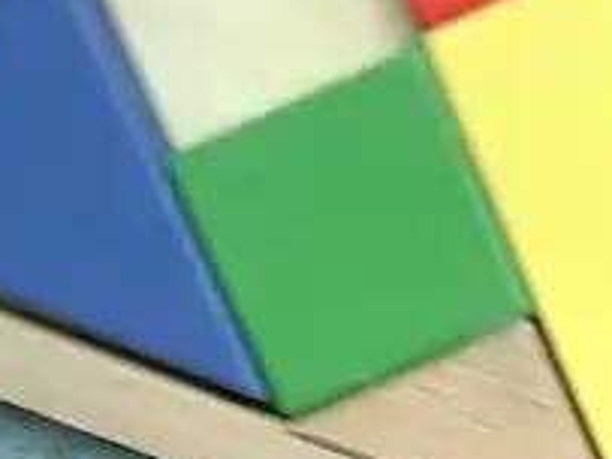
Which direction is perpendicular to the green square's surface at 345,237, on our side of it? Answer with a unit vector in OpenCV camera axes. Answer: x=-0.32, y=0.07, z=-0.95
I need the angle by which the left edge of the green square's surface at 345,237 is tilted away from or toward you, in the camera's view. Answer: away from me by 17 degrees
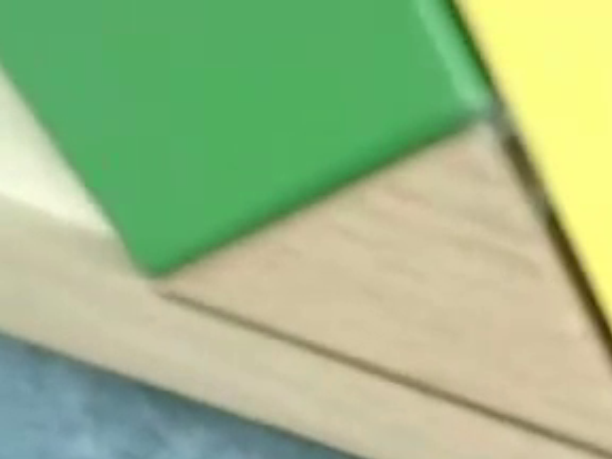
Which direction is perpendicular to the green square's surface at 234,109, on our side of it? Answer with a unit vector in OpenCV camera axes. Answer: x=-0.36, y=0.26, z=-0.90
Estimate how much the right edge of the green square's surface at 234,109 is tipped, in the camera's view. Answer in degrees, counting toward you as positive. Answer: 24
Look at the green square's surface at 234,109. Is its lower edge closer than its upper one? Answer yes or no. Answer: no
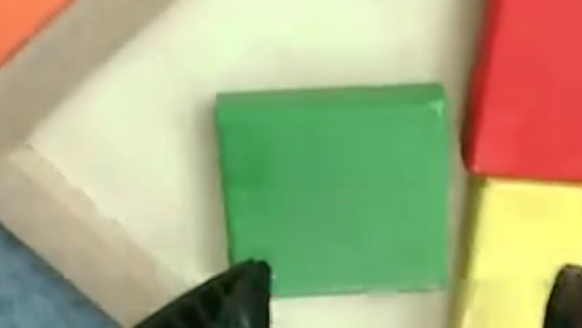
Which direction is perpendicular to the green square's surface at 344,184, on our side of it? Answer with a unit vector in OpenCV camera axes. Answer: x=-0.04, y=0.43, z=-0.90
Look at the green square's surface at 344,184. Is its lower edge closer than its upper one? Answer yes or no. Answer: no
